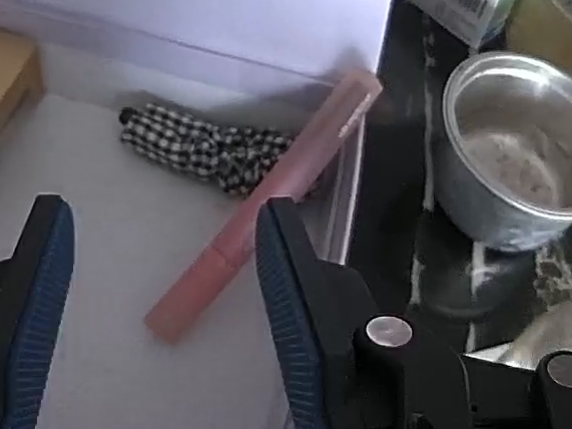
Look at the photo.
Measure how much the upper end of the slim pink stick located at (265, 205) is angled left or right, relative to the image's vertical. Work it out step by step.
Ends: upper (370, 72); lower (153, 333)
Result: 40° right.

